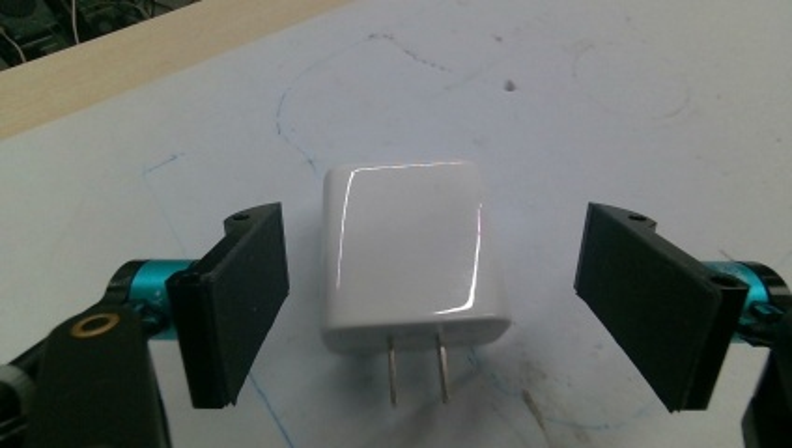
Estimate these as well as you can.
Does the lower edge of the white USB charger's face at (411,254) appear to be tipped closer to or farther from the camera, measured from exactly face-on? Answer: Closer to the camera
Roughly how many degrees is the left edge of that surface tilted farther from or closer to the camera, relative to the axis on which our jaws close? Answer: 0 degrees
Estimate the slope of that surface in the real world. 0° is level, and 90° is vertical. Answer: 0 degrees
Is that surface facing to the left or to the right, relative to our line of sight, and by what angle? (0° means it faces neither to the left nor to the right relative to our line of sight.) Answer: To the right by 3 degrees
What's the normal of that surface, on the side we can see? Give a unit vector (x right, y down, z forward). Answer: x=0.01, y=-0.51, z=-0.86
